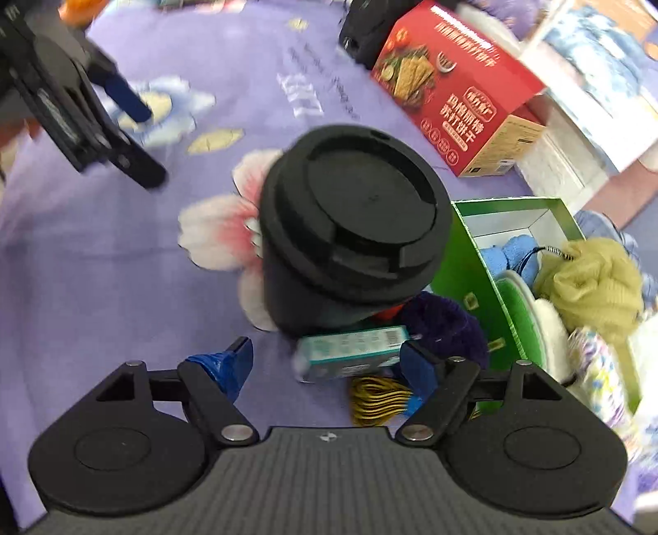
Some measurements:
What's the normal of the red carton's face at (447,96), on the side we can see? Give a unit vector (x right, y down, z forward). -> x=-0.86, y=0.22, z=-0.47
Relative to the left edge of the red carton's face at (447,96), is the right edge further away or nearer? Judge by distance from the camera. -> nearer
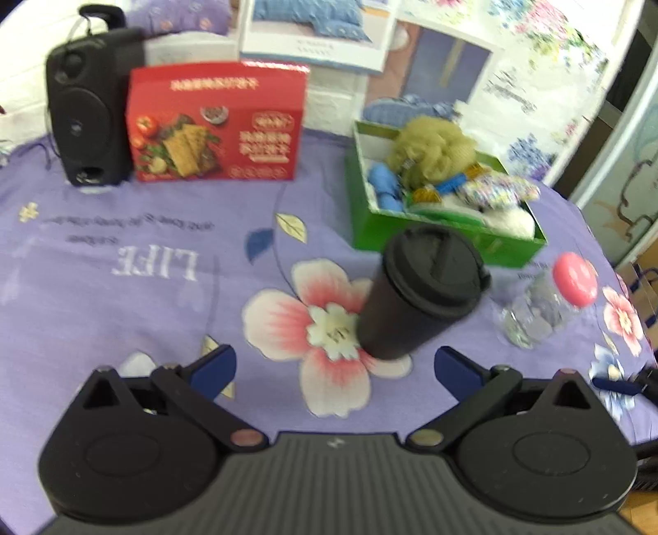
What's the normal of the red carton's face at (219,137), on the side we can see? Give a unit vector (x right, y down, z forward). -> x=0.15, y=0.75, z=-0.64
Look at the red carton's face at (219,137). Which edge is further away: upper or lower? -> lower
